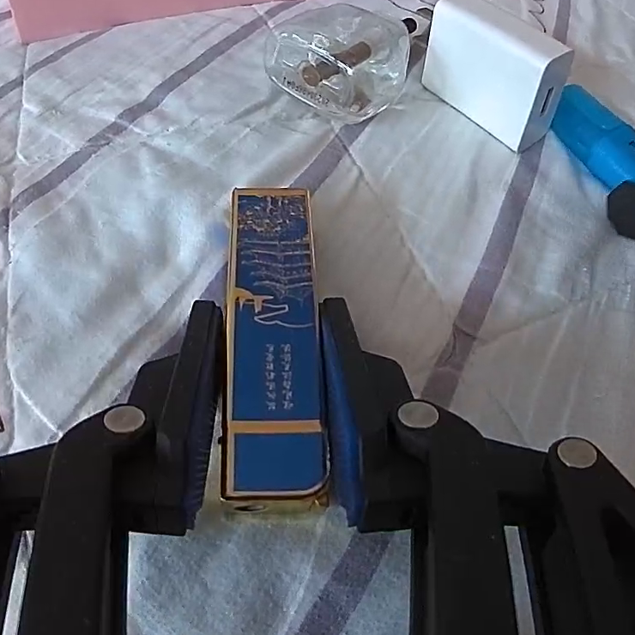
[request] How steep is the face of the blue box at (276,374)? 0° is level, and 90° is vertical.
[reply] 2°
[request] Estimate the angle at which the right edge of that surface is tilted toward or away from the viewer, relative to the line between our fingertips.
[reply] 1° toward the viewer
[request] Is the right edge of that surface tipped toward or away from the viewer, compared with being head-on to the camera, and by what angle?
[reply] 1° away from the viewer
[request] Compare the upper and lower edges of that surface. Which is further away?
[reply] the upper edge
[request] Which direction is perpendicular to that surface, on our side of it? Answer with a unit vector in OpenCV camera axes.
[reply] (0.07, -0.54, -0.84)
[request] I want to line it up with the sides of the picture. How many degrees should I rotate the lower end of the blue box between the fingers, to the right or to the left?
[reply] turn it 1° to the left
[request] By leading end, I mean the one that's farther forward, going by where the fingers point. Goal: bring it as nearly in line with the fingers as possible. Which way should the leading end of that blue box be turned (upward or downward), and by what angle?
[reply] turn it 27° downward
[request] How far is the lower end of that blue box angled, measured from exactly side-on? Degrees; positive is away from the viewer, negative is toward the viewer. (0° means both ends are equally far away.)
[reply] -33
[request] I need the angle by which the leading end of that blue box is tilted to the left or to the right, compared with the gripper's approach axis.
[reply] 1° to the right
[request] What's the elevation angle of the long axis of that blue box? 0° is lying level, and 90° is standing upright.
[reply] 2°
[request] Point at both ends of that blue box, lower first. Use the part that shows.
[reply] (276,504) and (272,188)
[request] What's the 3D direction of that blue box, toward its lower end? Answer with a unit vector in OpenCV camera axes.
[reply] (0.06, 0.84, -0.54)
